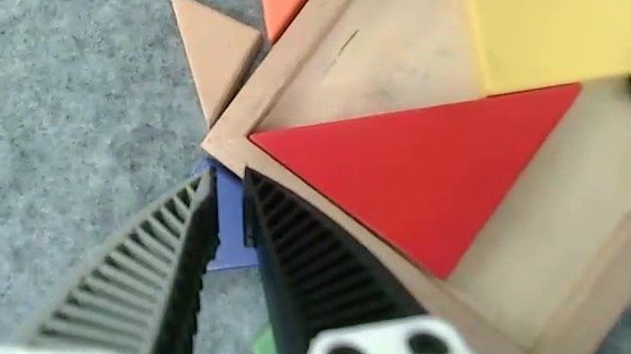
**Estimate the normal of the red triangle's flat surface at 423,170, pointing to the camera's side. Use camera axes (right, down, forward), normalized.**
[-0.02, -0.01, -1.00]

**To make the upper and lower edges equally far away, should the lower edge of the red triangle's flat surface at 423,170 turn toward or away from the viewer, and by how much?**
turn it away from the viewer by 1°

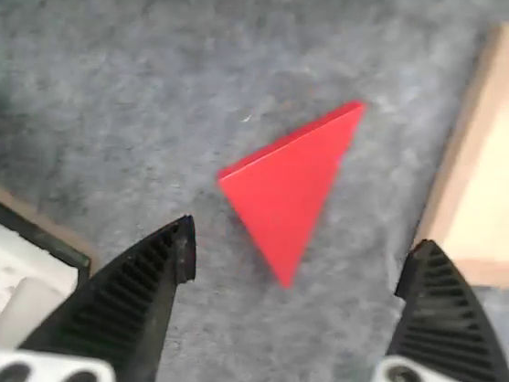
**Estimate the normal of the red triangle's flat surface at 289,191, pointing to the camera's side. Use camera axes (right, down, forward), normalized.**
[0.20, 0.44, -0.88]

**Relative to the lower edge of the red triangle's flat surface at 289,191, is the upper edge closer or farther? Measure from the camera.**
closer

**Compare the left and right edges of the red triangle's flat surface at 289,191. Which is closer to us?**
left

